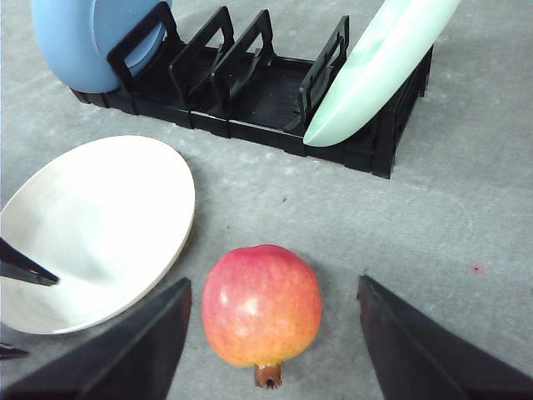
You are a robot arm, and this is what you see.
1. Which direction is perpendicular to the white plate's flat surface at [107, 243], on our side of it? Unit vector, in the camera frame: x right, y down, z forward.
x=-0.24, y=-0.56, z=-0.79
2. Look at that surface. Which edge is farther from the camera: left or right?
the left edge
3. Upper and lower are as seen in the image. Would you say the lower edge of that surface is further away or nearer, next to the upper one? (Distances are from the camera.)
nearer
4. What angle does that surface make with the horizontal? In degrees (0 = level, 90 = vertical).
2°
